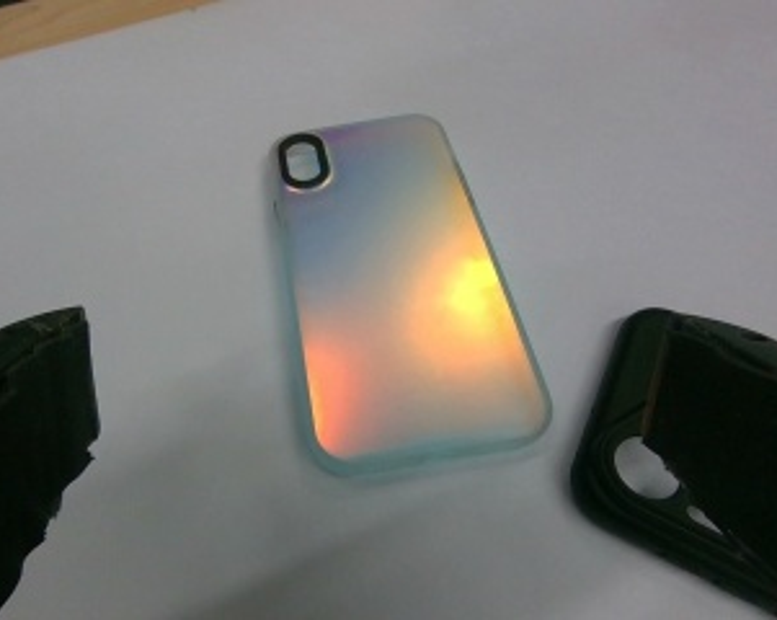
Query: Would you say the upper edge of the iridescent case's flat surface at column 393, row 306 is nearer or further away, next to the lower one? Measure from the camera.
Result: further away
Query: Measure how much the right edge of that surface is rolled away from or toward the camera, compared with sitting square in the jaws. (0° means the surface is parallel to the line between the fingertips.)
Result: 1 degree toward
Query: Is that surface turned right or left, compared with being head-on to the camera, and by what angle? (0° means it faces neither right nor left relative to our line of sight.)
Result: 7 degrees right
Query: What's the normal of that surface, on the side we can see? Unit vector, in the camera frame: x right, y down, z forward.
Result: [0.09, -0.51, -0.86]
